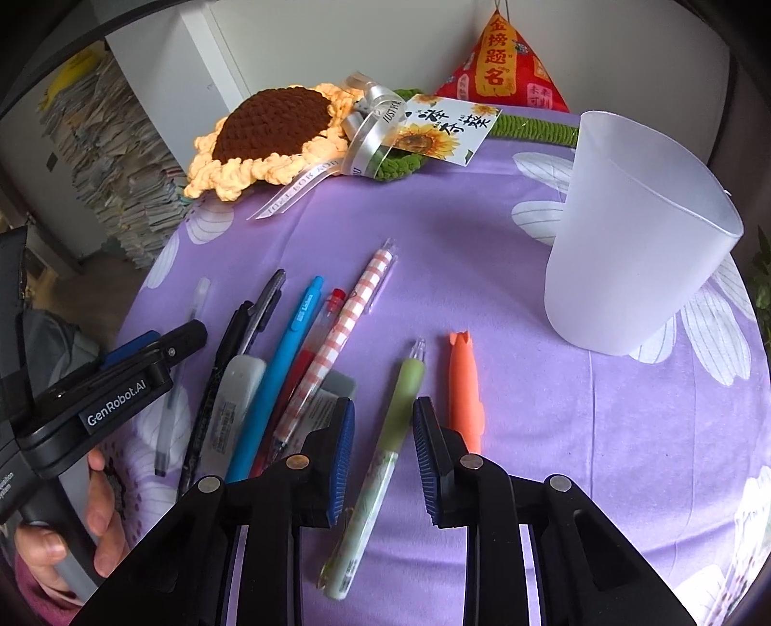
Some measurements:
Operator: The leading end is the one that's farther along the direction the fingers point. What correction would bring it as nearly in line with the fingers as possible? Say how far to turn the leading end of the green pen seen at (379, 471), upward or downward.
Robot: turn it 50° down
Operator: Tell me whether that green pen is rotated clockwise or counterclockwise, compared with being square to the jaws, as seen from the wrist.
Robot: CW
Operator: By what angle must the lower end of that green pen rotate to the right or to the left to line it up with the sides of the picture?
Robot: turn it 20° right
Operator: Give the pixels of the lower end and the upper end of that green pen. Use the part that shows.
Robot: (331, 598) and (423, 339)
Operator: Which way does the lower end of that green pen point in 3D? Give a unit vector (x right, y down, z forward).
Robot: [-0.31, 0.83, -0.46]
